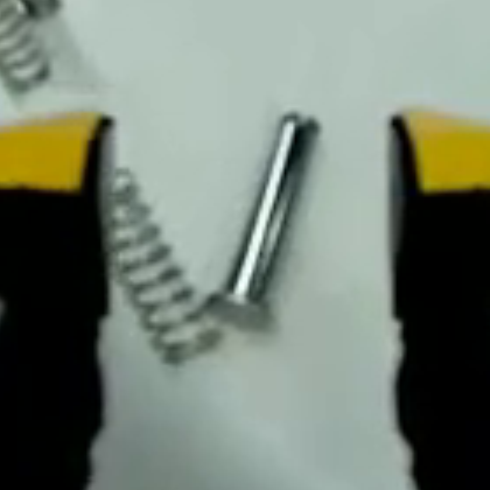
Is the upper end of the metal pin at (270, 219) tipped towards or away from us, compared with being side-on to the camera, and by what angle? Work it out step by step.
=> Ends: upper (301, 114); lower (236, 323)
Axis, lower to upper (right, down, forward): (0.27, -0.87, 0.41)
Result: away from us by 27 degrees
